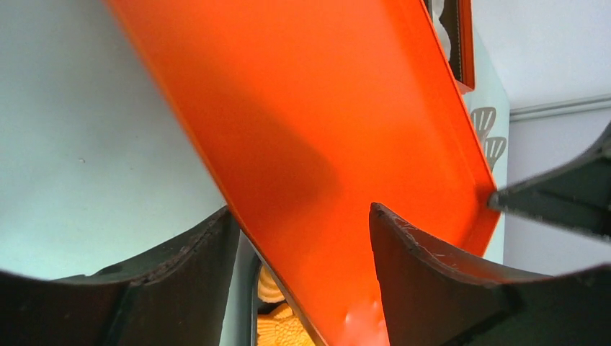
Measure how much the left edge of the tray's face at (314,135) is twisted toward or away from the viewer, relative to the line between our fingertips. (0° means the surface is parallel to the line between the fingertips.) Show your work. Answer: Normal (right, down, forward): x=0.54, y=-0.15, z=-0.83
Line between the fingertips: x=1.00, y=-0.01, z=-0.01
Result: 33° toward the viewer
